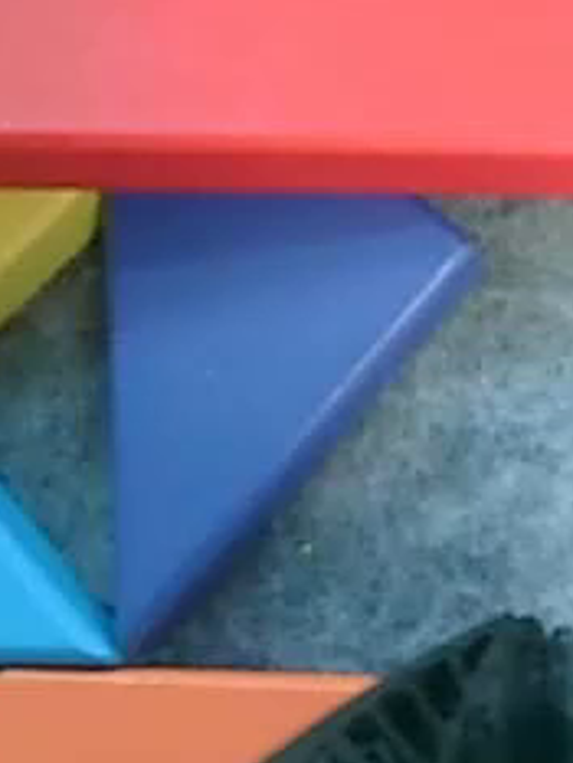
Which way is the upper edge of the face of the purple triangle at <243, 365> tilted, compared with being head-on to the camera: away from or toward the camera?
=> Away from the camera
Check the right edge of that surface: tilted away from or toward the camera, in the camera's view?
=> Toward the camera
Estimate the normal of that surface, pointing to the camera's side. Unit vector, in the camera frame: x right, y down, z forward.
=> (-0.27, -0.14, -0.95)
